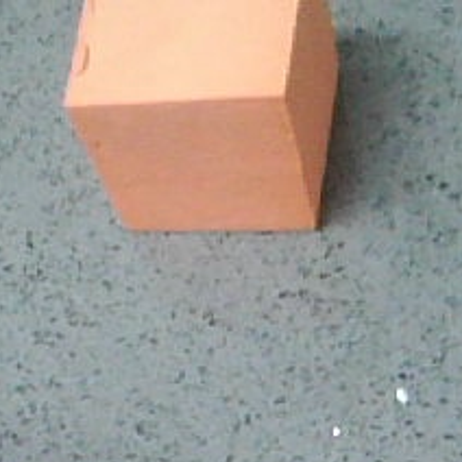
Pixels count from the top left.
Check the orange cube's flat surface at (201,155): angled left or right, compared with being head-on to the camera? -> Left.
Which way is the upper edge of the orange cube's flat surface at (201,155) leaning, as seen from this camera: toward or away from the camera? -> Toward.
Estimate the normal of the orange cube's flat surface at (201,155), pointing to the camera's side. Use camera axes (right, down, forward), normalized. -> x=-0.13, y=0.83, z=-0.54
